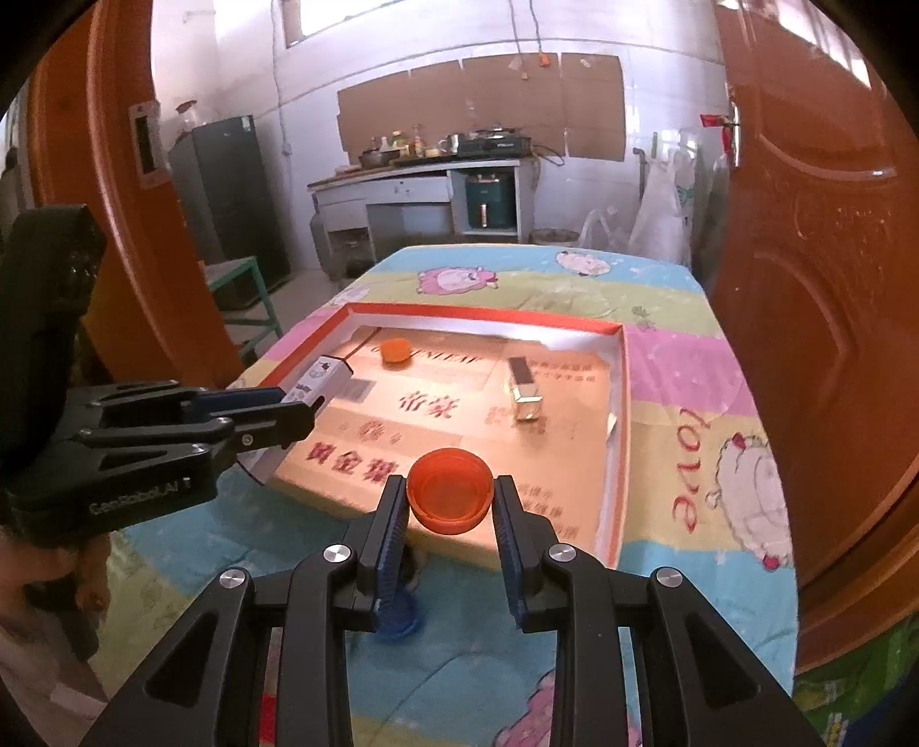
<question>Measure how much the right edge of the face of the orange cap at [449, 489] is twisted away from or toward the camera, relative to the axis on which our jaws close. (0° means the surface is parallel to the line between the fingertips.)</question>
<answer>3° toward the camera.</answer>
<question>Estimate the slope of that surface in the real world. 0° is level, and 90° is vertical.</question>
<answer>27°.</answer>
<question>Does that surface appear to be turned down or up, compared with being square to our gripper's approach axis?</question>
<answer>Up.</answer>
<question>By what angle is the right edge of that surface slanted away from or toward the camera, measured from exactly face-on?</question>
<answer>3° toward the camera.</answer>
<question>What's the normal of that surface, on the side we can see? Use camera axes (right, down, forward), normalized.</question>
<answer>[-0.03, -0.44, -0.90]</answer>
